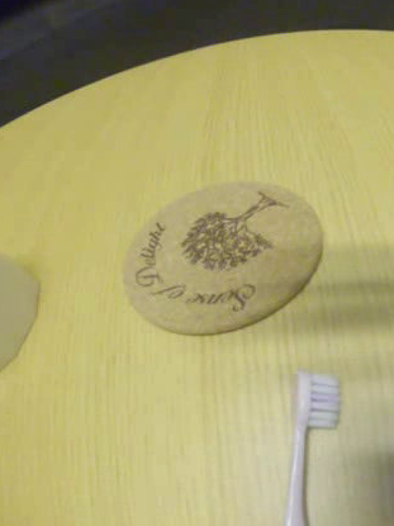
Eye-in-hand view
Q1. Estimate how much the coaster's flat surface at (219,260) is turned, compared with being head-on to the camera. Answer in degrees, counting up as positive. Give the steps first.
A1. Normal (right, down, forward): [-0.35, -0.55, -0.76]
Result: 36

